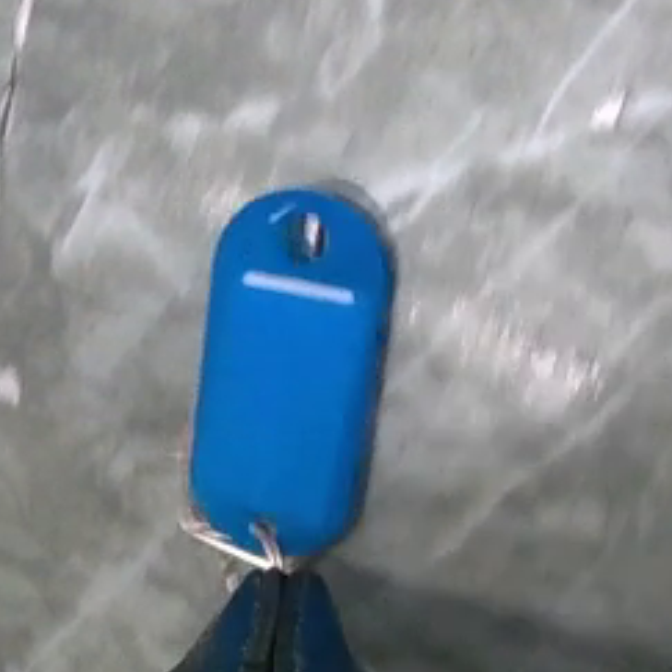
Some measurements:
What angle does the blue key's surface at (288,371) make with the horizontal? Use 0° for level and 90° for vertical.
7°

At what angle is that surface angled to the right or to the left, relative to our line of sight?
27° left

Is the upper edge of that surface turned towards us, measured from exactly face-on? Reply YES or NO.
YES

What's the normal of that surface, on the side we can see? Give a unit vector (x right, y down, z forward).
x=-0.40, y=0.17, z=-0.90

